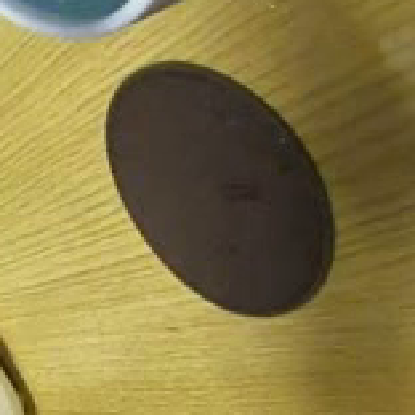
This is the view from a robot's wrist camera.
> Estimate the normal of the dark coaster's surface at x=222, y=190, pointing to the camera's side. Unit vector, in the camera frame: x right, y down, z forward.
[-0.65, 0.43, -0.63]
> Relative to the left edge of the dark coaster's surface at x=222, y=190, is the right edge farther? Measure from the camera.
No
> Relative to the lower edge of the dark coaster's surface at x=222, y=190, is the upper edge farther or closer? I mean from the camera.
Closer
